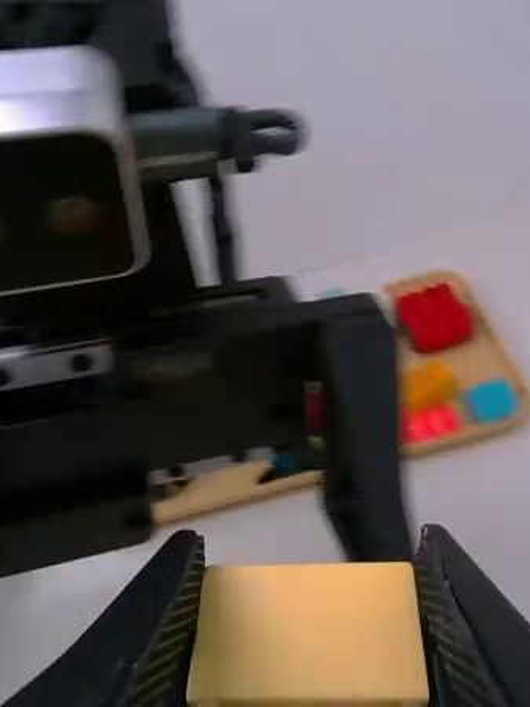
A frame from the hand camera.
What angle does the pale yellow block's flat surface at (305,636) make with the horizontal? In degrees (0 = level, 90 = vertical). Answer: 19°.
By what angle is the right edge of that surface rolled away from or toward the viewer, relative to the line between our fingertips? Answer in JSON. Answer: {"direction": "toward", "degrees": 2}
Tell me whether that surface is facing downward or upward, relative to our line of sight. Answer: Up.
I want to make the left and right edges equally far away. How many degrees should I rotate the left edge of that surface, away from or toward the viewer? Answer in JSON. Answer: {"turn": "toward", "degrees": 3}
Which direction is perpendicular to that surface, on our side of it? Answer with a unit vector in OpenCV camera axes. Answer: (-0.10, -0.71, -0.69)
